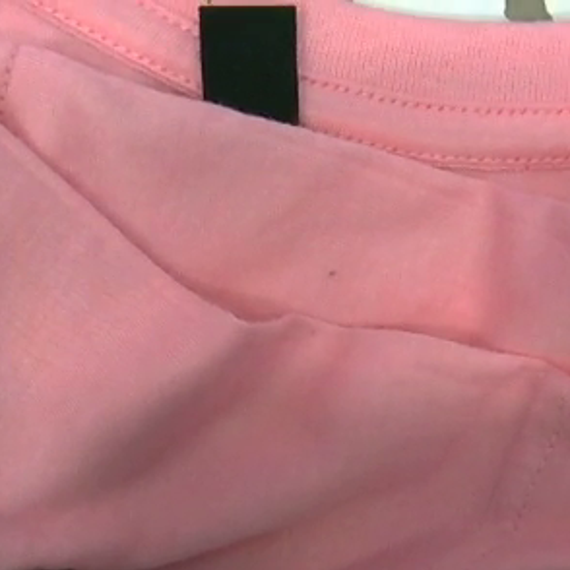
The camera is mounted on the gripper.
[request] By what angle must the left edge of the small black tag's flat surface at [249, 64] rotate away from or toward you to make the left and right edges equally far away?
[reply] Turn it toward me by 2 degrees
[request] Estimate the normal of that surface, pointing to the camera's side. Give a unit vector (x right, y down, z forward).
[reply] (0.00, 0.03, -1.00)
